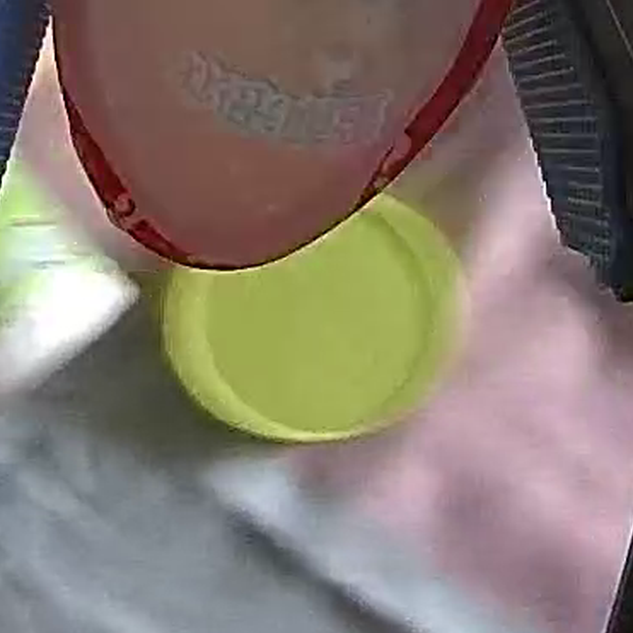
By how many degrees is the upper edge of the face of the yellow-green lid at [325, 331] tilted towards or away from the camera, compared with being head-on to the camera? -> 6° towards
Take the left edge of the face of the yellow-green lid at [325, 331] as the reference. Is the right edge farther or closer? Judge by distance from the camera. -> farther
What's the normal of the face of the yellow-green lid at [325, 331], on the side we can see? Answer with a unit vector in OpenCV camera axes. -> (0.19, 0.09, -0.98)
